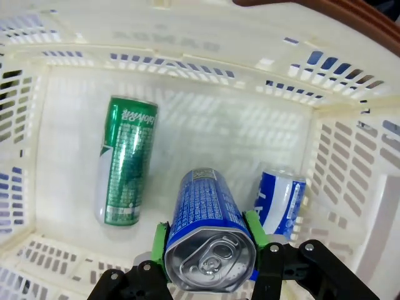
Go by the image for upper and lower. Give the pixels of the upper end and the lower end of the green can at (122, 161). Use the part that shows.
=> (132, 97) and (117, 226)
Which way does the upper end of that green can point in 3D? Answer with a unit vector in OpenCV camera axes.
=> x=0.17, y=-0.98, z=-0.09
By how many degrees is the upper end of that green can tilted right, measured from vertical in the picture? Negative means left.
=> 7
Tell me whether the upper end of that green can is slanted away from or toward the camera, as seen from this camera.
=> Toward.
